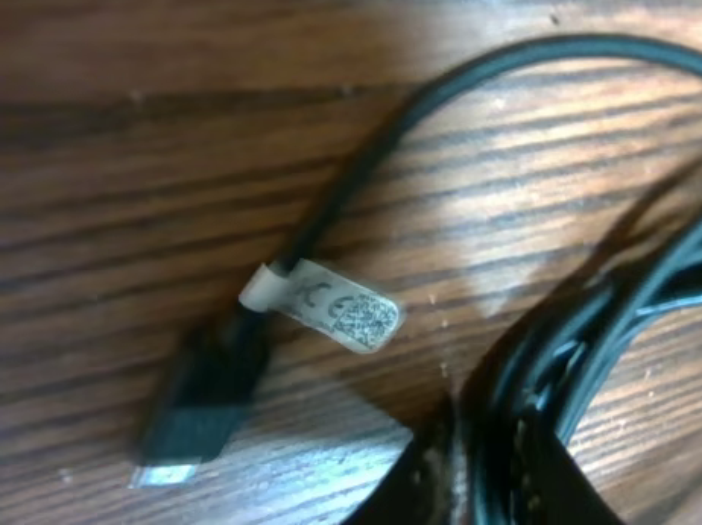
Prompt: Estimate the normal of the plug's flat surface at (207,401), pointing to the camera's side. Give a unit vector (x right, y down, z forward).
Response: x=0.11, y=0.46, z=-0.88

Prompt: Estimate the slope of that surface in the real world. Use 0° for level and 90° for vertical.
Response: 2°.

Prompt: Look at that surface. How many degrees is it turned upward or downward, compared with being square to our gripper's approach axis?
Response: Downward by 2°.

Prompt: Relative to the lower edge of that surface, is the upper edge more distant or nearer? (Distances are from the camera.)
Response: Nearer.

